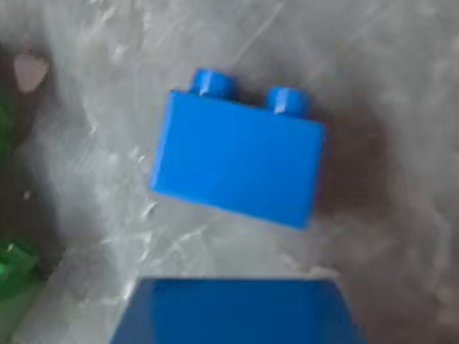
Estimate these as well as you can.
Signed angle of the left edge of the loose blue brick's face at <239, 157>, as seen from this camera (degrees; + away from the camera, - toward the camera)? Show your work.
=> Normal (right, down, forward): [-0.05, 0.01, -1.00]
Result: 2
